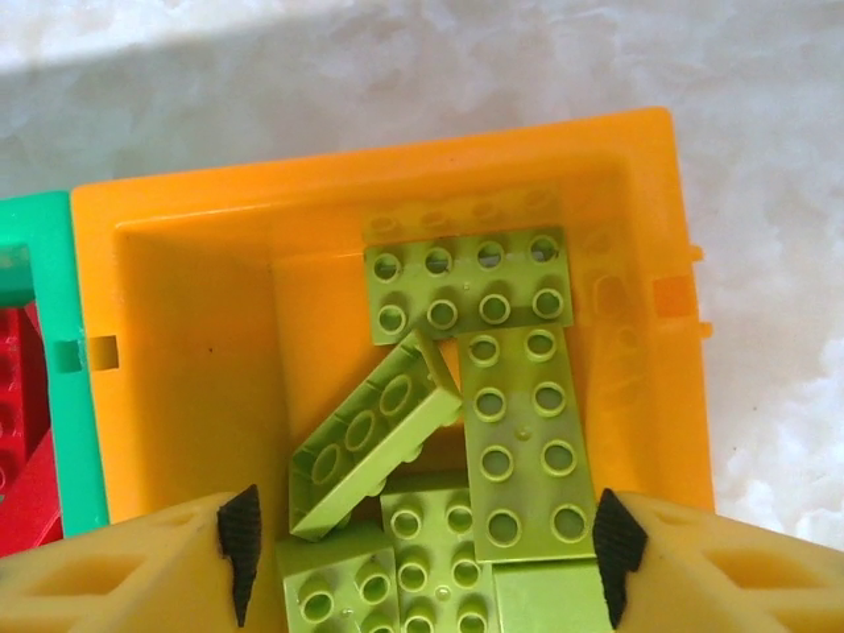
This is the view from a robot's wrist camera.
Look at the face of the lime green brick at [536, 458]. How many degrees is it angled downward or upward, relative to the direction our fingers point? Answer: 45° up
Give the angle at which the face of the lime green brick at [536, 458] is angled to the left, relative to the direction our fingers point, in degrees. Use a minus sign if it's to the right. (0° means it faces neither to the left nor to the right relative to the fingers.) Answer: 11
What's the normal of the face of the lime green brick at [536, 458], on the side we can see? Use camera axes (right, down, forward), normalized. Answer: (-0.14, -0.33, -0.93)
